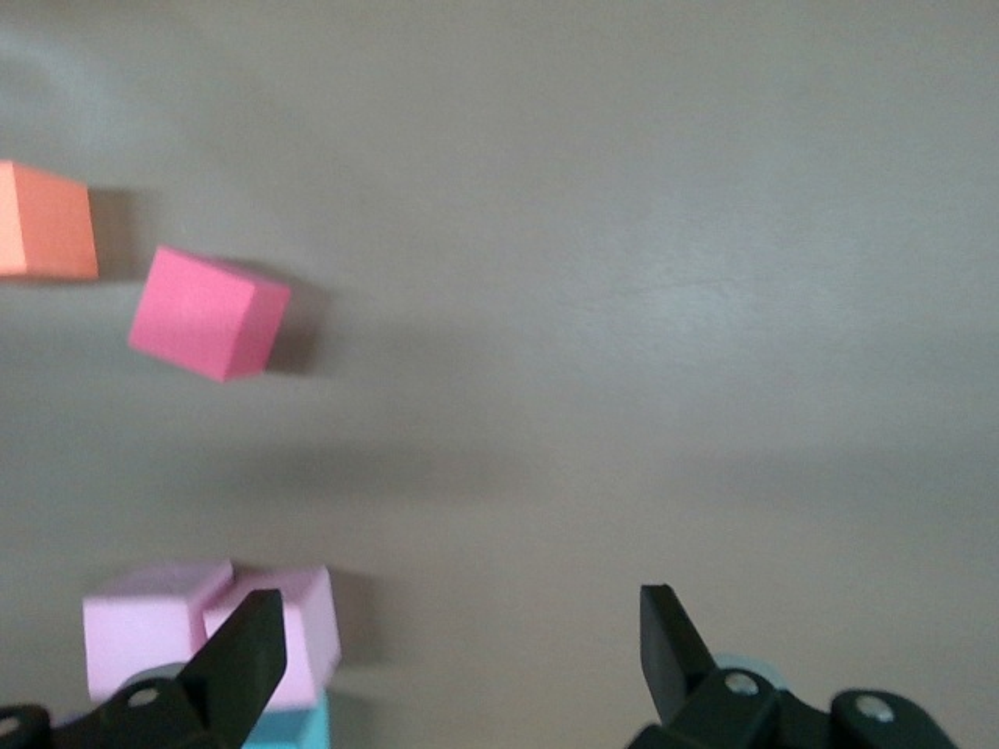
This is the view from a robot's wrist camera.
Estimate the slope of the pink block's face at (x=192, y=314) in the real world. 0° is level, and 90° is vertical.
1°
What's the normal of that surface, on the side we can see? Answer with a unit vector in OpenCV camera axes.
(-0.02, 0.09, -1.00)
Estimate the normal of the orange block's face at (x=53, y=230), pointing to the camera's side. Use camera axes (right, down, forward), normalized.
(1.00, -0.04, -0.04)
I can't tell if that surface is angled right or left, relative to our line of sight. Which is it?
right
